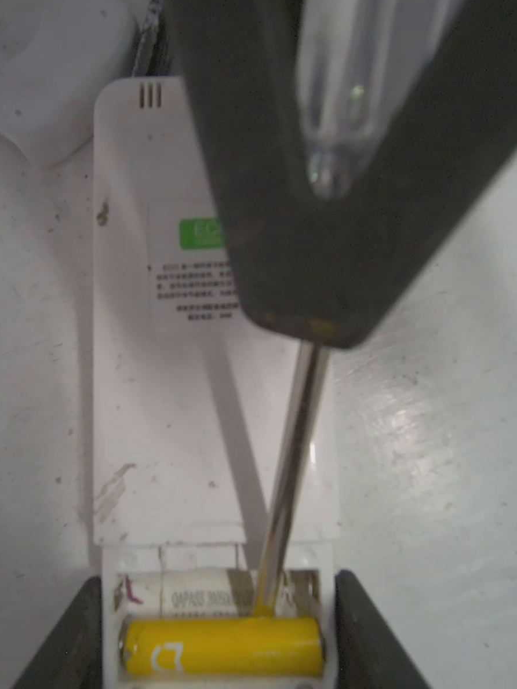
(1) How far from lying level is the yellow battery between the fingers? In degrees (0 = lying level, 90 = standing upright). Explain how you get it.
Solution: Ends: right (322,645); left (119,646)
Axis, left to right (right, down, forward): x=0.99, y=-0.01, z=0.14
Up: x=0.11, y=-0.17, z=-0.98
Result: 1°
